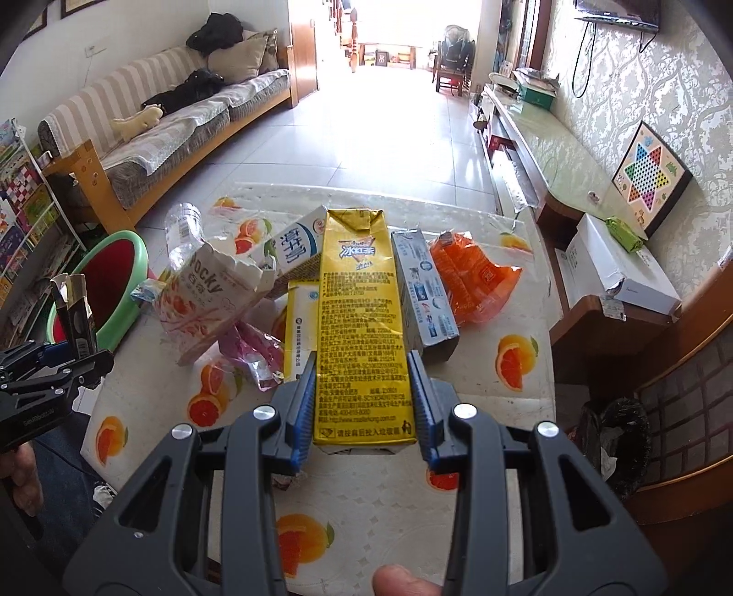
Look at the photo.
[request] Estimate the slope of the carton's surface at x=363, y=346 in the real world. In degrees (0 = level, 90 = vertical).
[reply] 1 degree
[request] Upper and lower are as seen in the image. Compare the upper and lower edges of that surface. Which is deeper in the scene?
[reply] the upper edge
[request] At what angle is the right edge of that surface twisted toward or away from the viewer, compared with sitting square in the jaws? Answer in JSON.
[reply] {"direction": "none", "degrees": 0}
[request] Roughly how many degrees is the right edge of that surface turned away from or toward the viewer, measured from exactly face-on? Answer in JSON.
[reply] {"direction": "away", "degrees": 1}
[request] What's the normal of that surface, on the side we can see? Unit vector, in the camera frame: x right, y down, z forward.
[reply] (0.02, -0.58, -0.81)
